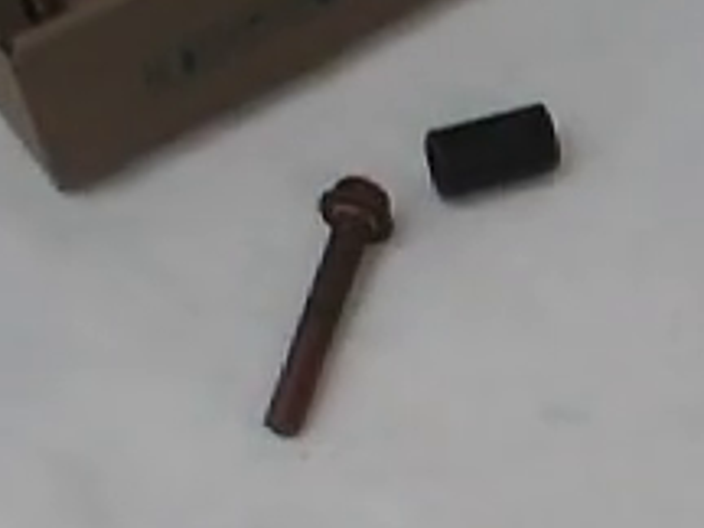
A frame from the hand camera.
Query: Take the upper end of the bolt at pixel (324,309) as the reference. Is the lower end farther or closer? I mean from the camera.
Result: closer
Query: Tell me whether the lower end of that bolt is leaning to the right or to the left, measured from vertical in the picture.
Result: left
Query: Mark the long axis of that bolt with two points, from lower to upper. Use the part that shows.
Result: (280,434) and (369,180)
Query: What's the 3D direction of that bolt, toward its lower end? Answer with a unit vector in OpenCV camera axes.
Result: (-0.29, 0.78, -0.55)
